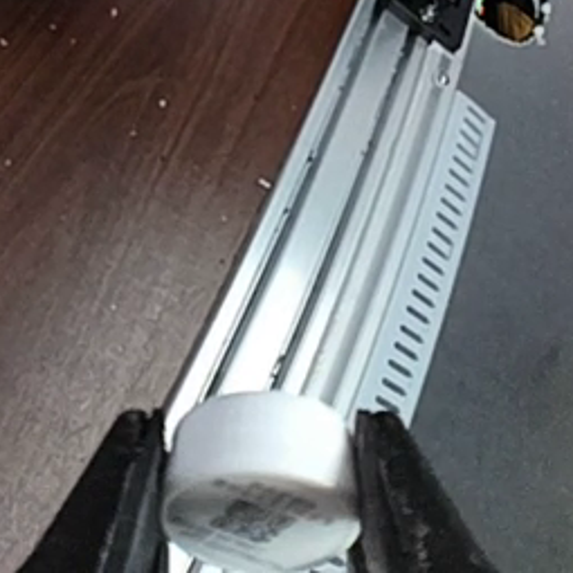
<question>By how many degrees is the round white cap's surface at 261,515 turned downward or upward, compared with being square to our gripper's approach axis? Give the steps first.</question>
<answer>Normal (right, down, forward): x=0.00, y=0.68, z=-0.73
Fingers: x=-0.03, y=-0.67, z=0.75
Result: Downward by 1°.</answer>
